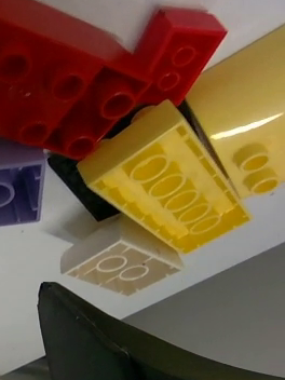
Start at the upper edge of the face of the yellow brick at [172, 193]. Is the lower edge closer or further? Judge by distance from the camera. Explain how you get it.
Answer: Normal (right, down, forward): (0.43, 0.77, -0.47)
Result: further
